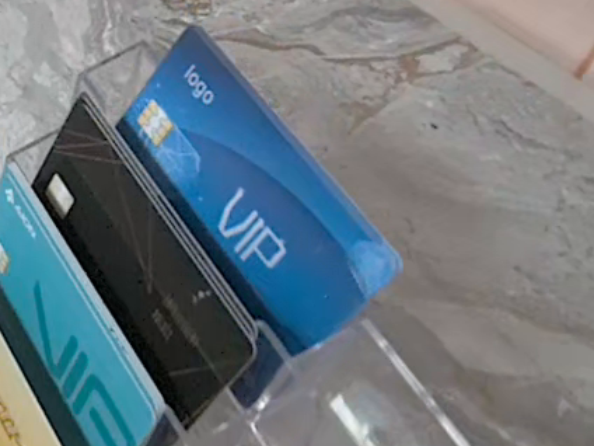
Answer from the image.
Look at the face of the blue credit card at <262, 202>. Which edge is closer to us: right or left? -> right
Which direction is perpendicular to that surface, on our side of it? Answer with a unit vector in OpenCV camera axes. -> (-0.50, -0.01, -0.86)
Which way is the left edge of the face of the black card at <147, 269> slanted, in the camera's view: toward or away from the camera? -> away
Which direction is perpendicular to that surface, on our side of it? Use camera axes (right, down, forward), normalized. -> (-0.59, 0.09, -0.80)
